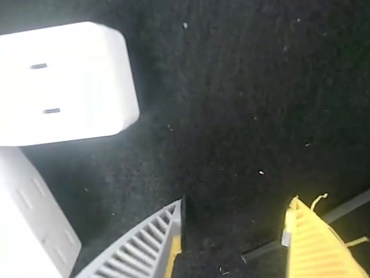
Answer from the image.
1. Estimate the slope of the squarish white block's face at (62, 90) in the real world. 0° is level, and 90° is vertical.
3 degrees.
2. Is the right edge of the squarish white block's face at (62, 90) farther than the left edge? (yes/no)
No.
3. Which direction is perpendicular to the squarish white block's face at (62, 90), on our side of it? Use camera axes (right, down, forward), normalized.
[-0.12, 0.20, -0.97]
